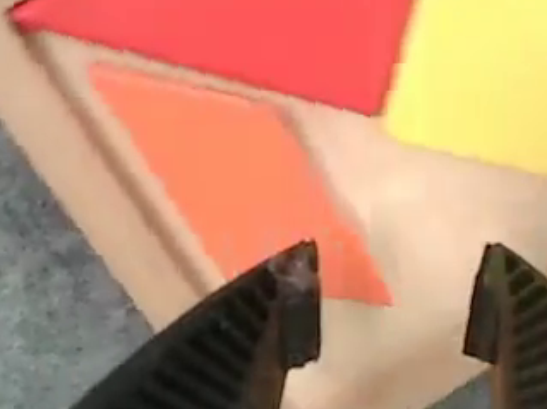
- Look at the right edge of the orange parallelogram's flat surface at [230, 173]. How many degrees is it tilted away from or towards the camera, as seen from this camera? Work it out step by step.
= Normal (right, down, forward): (0.12, 0.29, -0.95)
Result: away from the camera by 4°
